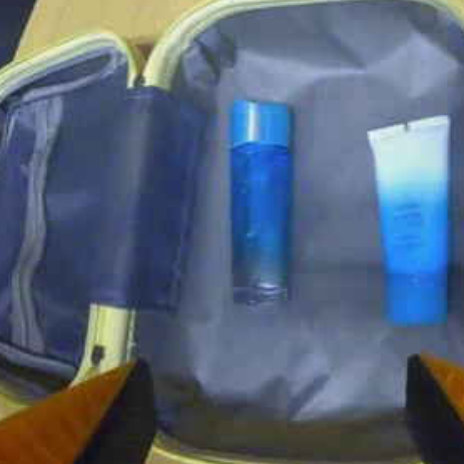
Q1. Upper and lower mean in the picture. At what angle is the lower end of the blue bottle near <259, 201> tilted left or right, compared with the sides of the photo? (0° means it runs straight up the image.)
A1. 0 deg

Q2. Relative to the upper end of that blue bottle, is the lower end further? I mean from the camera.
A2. no

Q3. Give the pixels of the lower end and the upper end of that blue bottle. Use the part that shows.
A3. <259, 304> and <259, 99>

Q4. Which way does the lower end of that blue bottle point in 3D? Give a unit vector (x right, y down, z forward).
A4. x=-0.01, y=1.00, z=-0.10

